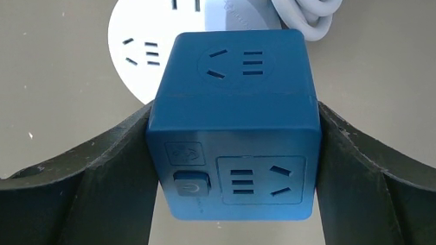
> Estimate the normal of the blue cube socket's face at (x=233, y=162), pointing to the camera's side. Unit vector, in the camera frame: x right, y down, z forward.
x=-0.09, y=0.67, z=-0.74
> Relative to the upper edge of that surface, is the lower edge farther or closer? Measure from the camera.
Farther
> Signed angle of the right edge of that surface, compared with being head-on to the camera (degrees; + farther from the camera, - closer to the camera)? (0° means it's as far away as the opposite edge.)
-5
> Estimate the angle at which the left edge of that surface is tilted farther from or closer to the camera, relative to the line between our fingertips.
Farther from the camera by 2 degrees
